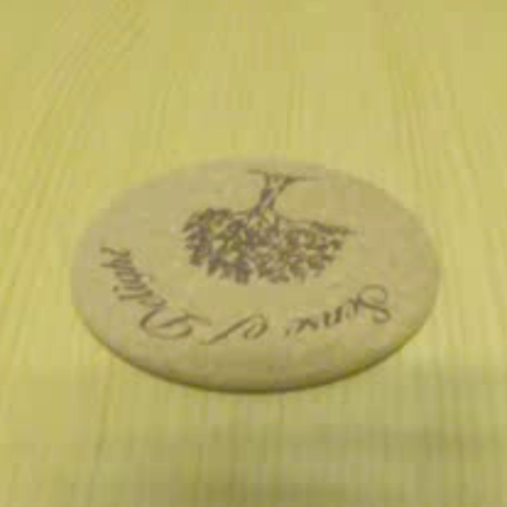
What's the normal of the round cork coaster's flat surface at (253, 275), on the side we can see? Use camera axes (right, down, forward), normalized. [-0.01, -0.76, -0.65]
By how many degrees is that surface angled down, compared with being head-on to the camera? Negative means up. -48
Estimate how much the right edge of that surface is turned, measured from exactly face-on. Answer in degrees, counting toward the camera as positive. 1
